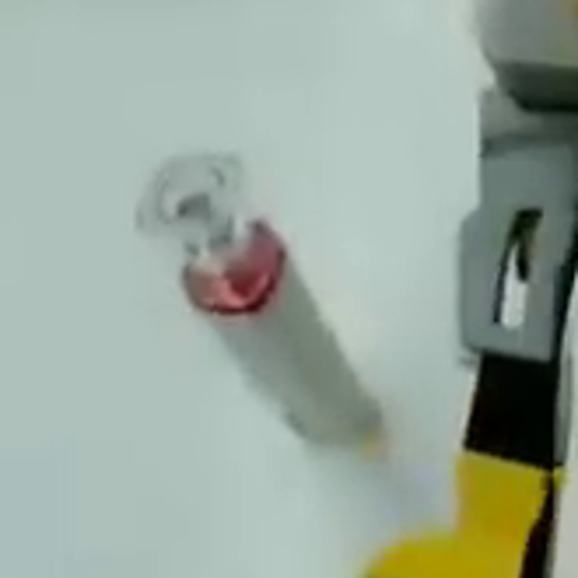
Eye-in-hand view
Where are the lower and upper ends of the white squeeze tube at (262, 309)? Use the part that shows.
(362, 450) and (173, 161)
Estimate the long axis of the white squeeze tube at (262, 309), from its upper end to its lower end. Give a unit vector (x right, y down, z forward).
(0.38, 0.64, 0.67)
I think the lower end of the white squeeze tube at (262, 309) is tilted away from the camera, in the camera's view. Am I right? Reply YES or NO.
YES
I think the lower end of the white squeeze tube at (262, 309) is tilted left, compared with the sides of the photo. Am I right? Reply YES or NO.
NO
